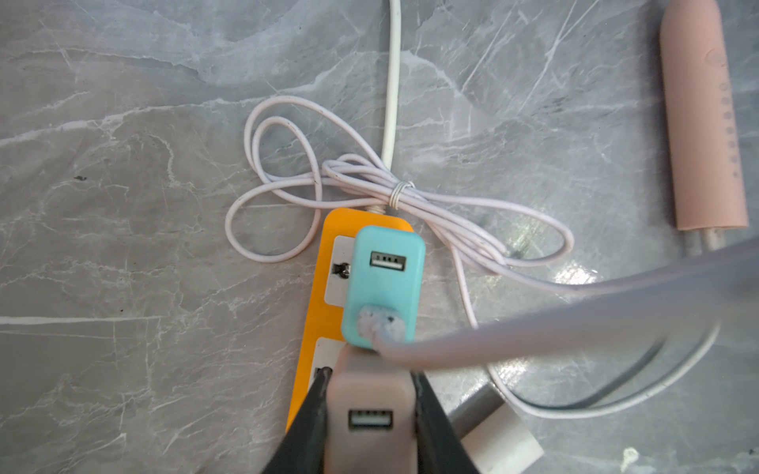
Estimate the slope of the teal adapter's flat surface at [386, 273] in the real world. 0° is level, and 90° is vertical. 2°
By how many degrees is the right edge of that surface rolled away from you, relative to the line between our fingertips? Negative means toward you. -3
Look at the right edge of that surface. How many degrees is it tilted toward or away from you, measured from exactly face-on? 0°
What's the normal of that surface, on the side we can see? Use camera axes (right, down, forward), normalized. [-0.03, -0.06, -1.00]
